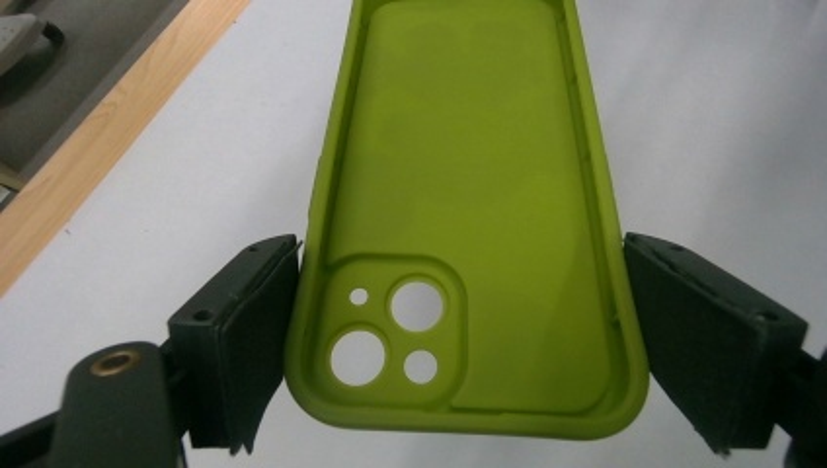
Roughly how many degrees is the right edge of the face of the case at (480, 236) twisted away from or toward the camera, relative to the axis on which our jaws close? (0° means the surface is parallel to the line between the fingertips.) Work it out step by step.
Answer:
Normal (right, down, forward): x=-0.03, y=-0.47, z=-0.88
Line between the fingertips: x=1.00, y=0.00, z=0.00
Result: toward the camera by 2 degrees
